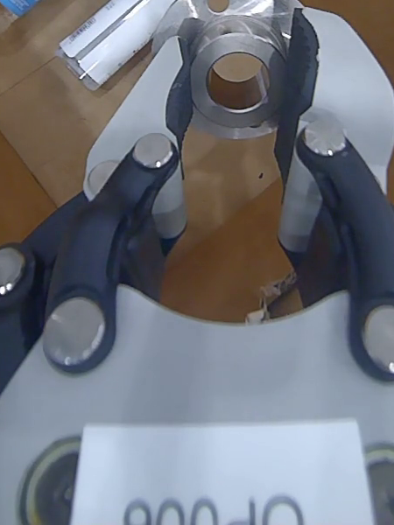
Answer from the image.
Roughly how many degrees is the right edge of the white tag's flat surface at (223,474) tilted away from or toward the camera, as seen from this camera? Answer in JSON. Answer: {"direction": "toward", "degrees": 3}
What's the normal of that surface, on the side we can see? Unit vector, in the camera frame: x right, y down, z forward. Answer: [-0.10, -0.46, -0.88]
